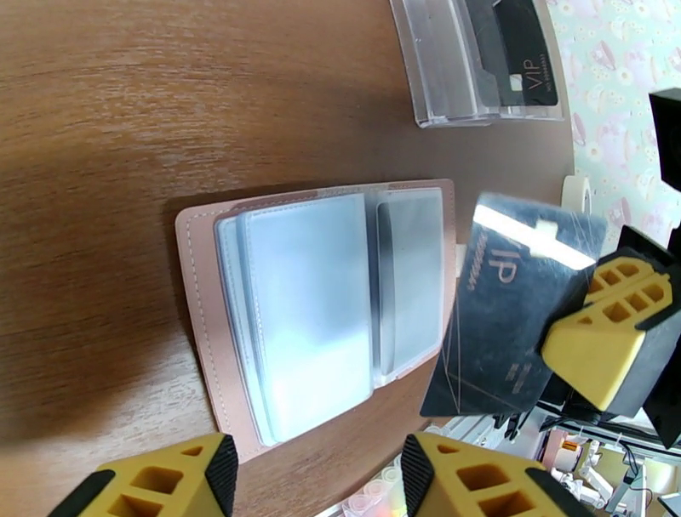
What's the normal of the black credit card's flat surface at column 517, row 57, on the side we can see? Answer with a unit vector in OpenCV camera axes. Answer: x=-0.42, y=0.36, z=-0.83
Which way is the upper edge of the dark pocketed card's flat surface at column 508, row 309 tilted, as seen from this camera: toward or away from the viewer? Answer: Toward.
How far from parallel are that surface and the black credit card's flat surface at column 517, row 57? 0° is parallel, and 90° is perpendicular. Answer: 18°.
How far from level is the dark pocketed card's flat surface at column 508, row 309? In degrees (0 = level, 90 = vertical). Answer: 50°.
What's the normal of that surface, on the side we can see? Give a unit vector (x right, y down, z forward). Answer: x=-0.13, y=0.34, z=-0.93
